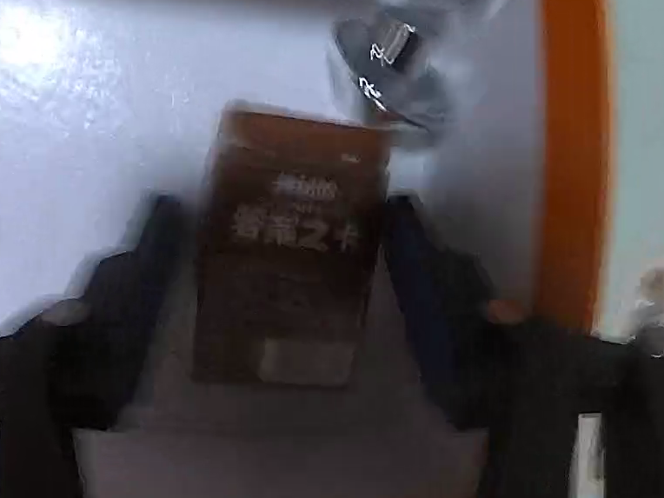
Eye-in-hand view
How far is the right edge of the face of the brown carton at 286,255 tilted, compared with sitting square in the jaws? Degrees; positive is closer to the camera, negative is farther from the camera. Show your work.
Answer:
Normal (right, down, forward): (0.21, 0.12, -0.97)
Line between the fingertips: (0.99, -0.02, 0.10)
Result: -6
